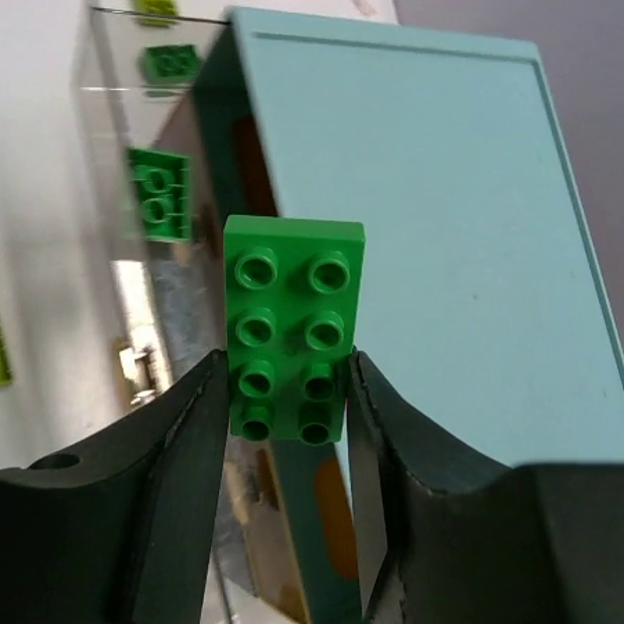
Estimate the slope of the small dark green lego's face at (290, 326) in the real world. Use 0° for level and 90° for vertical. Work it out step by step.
Normal (right, down, forward): [0.01, 0.51, -0.86]
Up: [0.48, -0.16, -0.86]
Result: 48°
